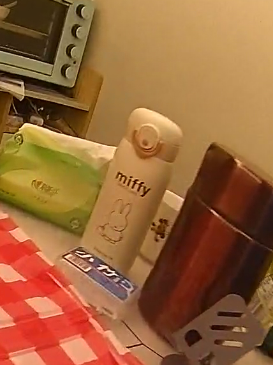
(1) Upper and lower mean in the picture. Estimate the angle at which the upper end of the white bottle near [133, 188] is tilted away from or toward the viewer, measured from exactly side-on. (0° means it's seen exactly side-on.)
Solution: 15° toward.
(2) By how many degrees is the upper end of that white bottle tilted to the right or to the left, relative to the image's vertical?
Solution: 20° right.
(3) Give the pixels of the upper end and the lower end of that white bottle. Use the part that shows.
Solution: [158, 113] and [104, 262]
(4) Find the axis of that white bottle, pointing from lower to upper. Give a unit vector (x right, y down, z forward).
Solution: x=0.38, y=-0.90, z=-0.23
